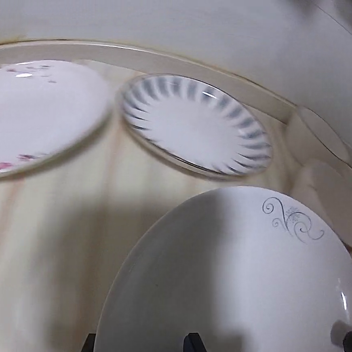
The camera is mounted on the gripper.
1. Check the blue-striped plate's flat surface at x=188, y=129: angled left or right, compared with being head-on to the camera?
right
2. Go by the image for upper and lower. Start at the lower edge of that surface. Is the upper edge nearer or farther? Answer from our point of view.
farther
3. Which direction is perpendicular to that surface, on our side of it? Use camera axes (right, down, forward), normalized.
x=0.33, y=-0.61, z=-0.72
